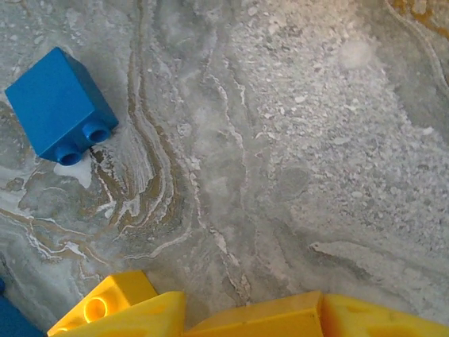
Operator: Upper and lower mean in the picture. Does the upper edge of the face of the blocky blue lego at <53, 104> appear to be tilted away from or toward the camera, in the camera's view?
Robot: Away from the camera.
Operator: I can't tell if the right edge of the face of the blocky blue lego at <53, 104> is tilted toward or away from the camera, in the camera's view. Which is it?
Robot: Toward the camera.
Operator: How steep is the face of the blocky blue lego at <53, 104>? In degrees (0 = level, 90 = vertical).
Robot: 1°.
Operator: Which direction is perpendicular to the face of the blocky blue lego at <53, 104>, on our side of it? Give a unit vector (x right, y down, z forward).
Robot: (-0.31, -0.21, -0.93)
